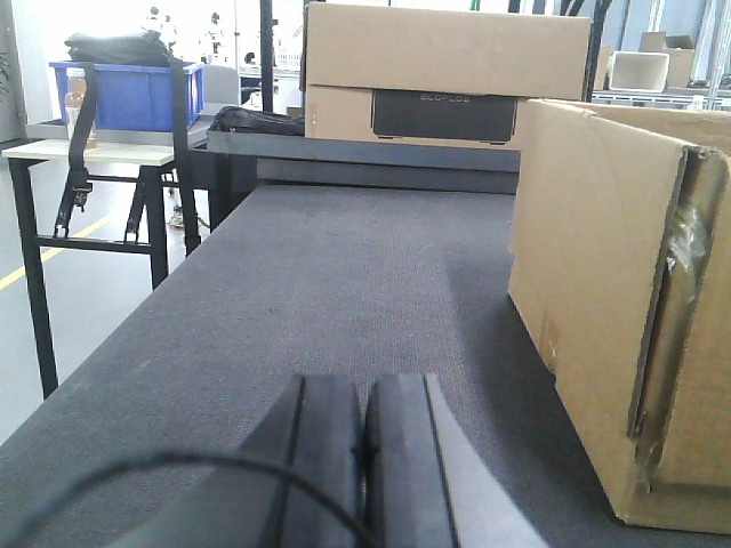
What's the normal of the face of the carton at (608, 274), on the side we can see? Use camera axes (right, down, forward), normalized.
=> (-1.00, -0.01, 0.05)
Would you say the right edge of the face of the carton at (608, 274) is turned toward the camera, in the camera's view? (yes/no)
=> Yes.
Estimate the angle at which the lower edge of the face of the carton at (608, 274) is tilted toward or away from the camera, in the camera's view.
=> 0 degrees.
